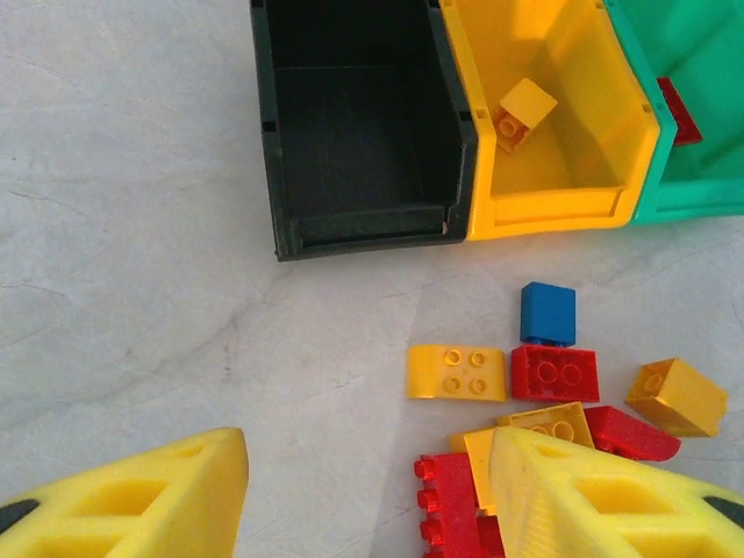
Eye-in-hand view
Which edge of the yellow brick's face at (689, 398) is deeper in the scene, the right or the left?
The right edge
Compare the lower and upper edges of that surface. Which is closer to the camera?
The lower edge
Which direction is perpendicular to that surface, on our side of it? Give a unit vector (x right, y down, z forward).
[0.14, -0.33, -0.93]
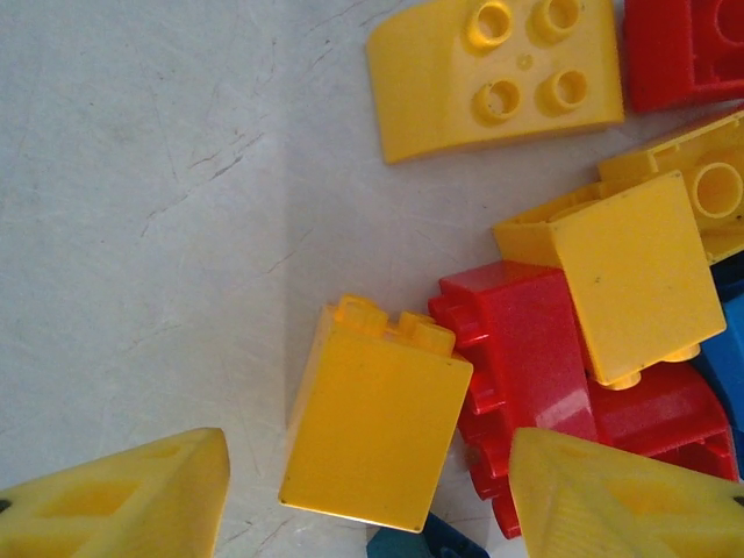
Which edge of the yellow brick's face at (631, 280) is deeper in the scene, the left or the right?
The right edge
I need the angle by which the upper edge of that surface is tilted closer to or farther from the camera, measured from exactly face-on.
6° closer to the camera
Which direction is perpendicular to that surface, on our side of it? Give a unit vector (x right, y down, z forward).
[0.13, 0.08, -0.99]
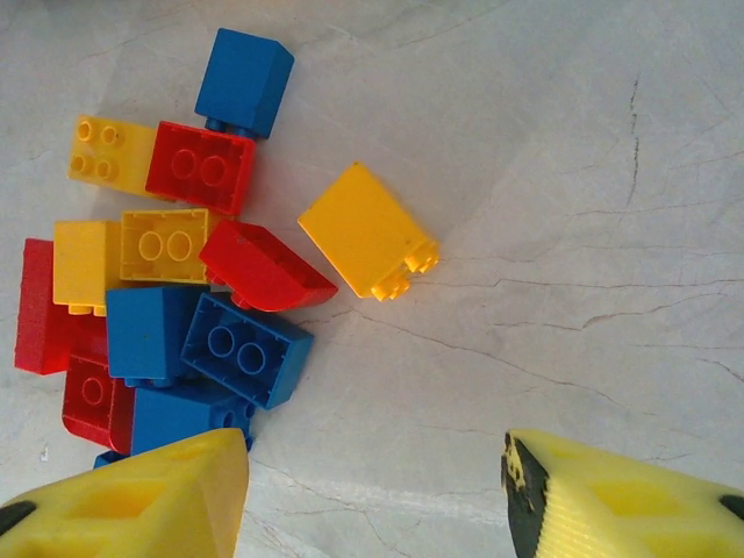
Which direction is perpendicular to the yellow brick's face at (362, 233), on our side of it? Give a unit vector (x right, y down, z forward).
[-0.29, 0.00, -0.96]
